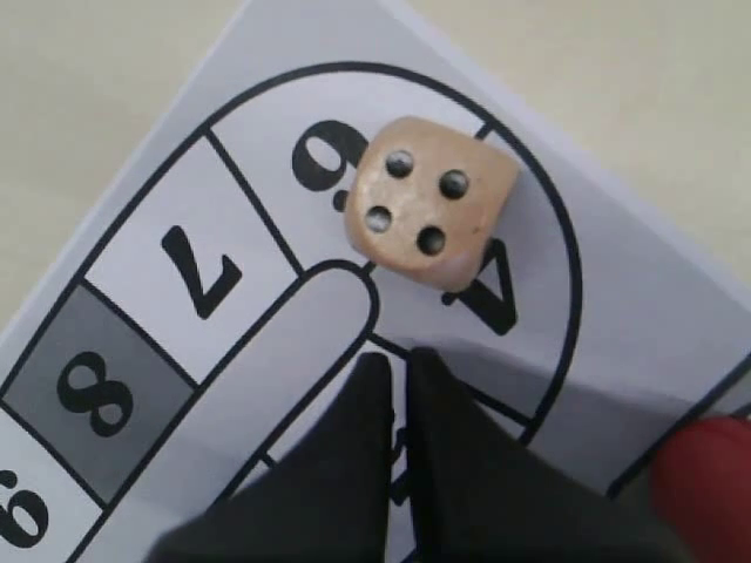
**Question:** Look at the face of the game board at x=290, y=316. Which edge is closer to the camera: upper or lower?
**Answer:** upper

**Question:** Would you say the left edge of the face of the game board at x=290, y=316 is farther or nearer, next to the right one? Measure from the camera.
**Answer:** farther

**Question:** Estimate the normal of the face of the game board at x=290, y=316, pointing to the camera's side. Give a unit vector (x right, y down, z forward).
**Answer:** (-0.22, 0.08, -0.97)

